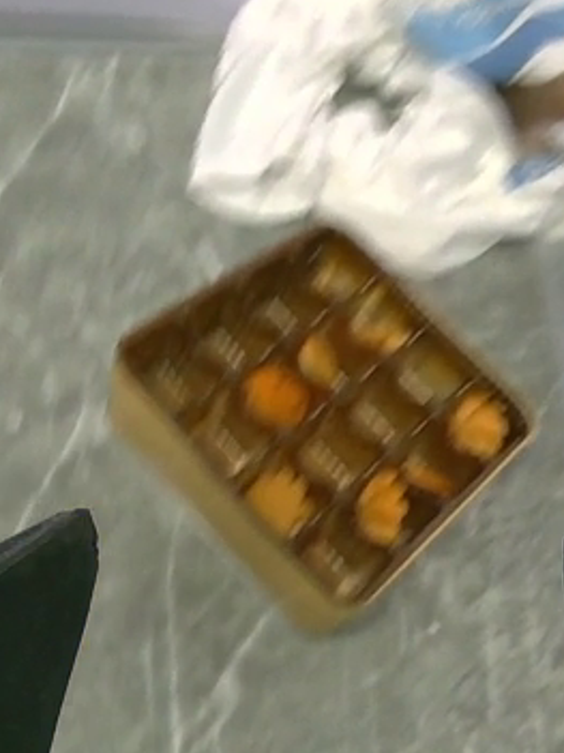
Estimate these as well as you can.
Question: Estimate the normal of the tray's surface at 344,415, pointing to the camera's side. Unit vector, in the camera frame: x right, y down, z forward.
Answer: x=0.22, y=-0.49, z=-0.84

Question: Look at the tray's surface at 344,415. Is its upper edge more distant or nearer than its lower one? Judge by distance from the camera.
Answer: More distant.

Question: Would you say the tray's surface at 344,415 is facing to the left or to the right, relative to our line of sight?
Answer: To the right.

